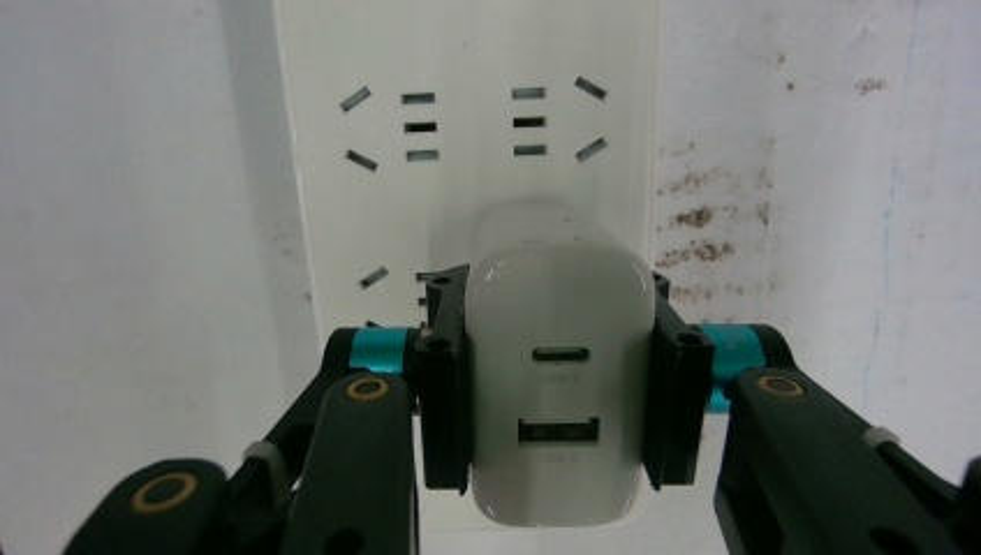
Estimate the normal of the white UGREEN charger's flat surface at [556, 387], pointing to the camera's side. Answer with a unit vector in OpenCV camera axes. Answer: [0.00, 0.23, -0.97]
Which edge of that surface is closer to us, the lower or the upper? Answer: the upper edge
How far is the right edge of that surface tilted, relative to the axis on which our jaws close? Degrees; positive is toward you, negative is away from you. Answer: 0
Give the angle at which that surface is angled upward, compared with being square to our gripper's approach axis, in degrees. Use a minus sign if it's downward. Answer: 4
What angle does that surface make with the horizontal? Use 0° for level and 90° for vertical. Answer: 1°
